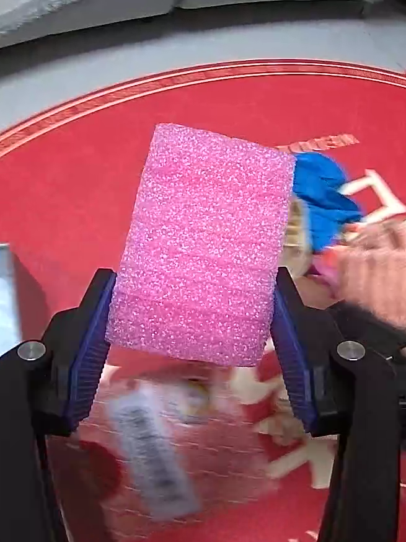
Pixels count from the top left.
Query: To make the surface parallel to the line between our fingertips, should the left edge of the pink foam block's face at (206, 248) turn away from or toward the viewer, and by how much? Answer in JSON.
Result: {"turn": "away", "degrees": 5}
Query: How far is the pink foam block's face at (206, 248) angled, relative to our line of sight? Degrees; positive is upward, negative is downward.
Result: 6
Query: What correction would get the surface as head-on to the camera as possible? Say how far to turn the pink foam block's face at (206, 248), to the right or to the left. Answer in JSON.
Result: {"turn": "left", "degrees": 8}
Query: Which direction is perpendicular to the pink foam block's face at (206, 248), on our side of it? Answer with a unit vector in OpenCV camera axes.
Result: x=0.13, y=-0.04, z=-0.99
